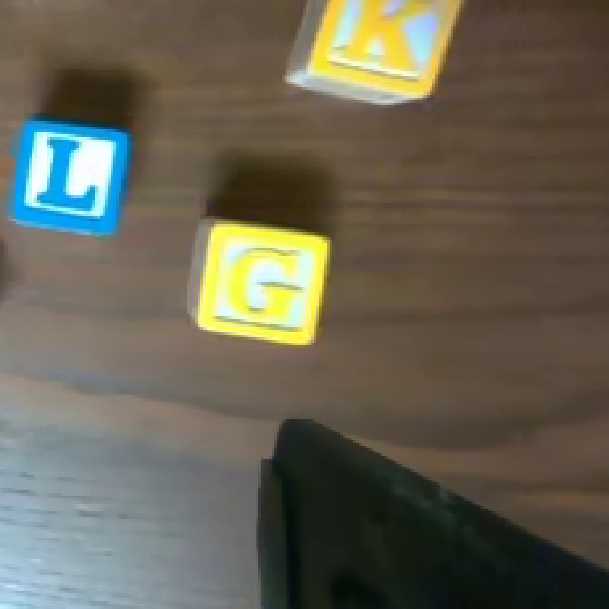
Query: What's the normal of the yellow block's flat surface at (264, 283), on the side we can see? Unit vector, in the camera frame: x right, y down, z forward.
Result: (0.20, 0.15, -0.97)
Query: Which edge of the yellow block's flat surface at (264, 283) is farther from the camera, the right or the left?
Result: right
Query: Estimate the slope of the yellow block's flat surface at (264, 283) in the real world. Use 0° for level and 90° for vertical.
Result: 1°
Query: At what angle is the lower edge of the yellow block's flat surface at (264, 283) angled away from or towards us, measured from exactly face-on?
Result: 8° away
